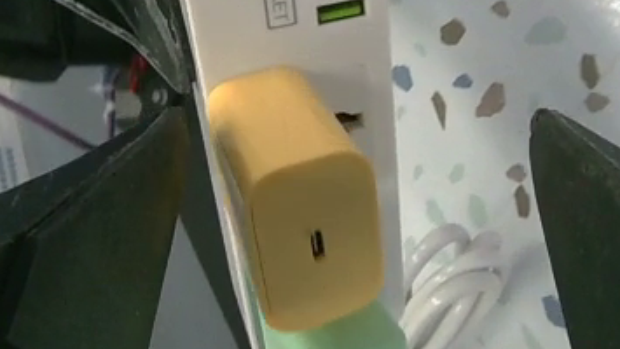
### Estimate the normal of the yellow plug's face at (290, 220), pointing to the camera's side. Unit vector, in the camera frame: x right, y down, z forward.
x=0.27, y=0.49, z=-0.83

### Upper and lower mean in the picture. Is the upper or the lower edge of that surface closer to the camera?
upper

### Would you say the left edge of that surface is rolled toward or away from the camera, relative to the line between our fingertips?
toward

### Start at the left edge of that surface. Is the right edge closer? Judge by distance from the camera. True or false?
false

